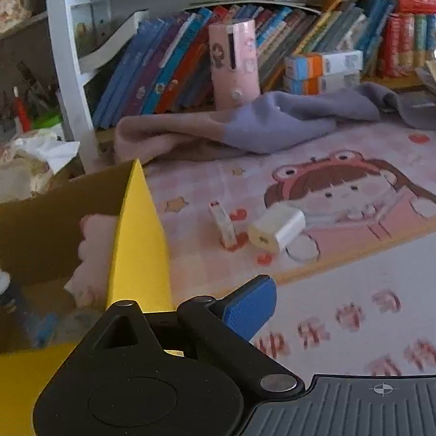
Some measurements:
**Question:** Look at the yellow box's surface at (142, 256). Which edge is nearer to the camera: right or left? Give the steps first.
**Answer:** Normal (right, down, forward): x=0.97, y=-0.24, z=-0.05
Result: The left edge.

